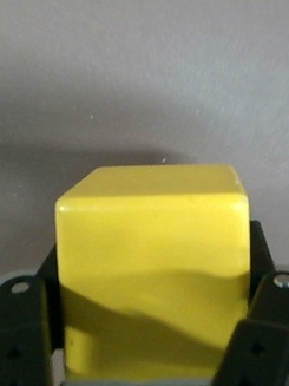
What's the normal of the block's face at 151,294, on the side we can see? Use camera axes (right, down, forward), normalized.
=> (-0.08, 0.17, -0.98)
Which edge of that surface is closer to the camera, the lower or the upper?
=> upper
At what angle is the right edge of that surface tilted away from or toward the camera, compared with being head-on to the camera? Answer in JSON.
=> {"direction": "toward", "degrees": 4}
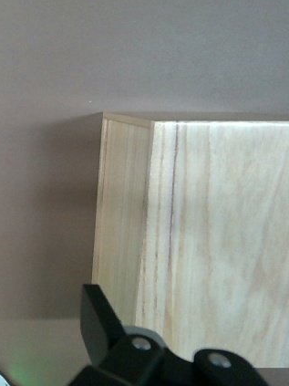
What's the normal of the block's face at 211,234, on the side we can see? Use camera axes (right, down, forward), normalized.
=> (0.39, 0.27, -0.88)
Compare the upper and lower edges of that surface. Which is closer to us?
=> upper
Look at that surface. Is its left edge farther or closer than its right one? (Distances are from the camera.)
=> closer
